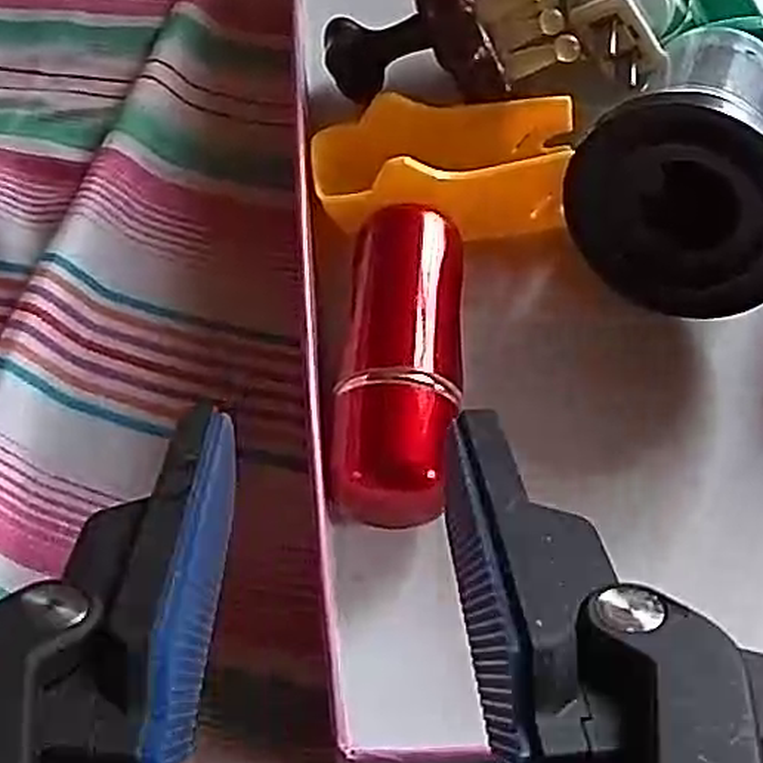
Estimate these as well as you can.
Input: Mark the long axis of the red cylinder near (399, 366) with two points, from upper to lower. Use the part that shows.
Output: (422, 206) and (373, 526)
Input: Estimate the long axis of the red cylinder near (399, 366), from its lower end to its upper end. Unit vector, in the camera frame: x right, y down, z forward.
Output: x=0.14, y=-0.85, z=0.52
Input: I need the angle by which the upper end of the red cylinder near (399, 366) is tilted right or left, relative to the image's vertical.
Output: Right by 9°
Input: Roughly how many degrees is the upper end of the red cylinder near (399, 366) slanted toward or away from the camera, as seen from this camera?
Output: Away by 33°
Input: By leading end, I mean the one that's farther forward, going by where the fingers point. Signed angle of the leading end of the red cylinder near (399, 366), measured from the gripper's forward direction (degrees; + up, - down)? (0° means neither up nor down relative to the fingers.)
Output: 32
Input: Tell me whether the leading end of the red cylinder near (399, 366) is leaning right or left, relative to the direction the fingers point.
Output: Right
